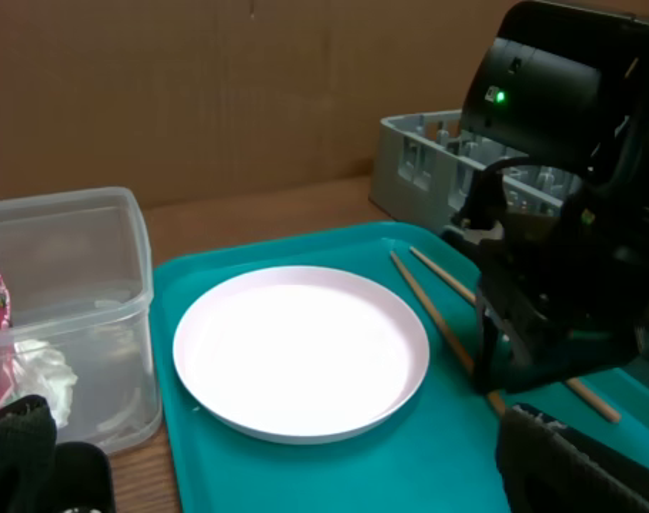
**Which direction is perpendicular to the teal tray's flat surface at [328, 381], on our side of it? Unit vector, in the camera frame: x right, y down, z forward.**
[0.04, -0.83, -0.55]

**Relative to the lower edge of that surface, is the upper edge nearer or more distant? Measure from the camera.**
more distant

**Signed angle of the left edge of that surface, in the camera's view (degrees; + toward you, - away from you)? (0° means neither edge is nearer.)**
4

